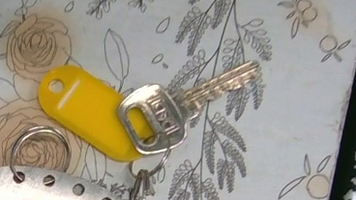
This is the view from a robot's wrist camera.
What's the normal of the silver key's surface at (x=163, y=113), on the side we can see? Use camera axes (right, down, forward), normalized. x=0.27, y=-0.35, z=-0.90
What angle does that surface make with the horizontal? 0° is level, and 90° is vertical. 3°
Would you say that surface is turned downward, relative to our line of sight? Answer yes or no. no
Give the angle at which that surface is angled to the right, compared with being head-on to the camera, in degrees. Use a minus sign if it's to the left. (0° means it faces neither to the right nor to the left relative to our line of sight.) 15
